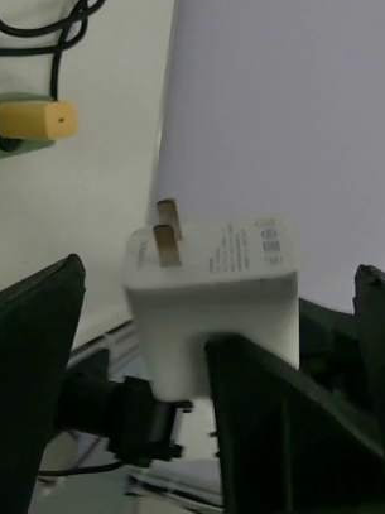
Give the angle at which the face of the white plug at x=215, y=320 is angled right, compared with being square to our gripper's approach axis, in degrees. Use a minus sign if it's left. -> 5
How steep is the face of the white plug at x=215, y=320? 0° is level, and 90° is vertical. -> 72 degrees
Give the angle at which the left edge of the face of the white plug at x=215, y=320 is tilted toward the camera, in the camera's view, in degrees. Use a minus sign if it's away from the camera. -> 4
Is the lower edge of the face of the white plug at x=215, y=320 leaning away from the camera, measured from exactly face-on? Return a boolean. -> true
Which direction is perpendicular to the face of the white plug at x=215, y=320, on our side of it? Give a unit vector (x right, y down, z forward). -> [0.01, 0.64, -0.77]
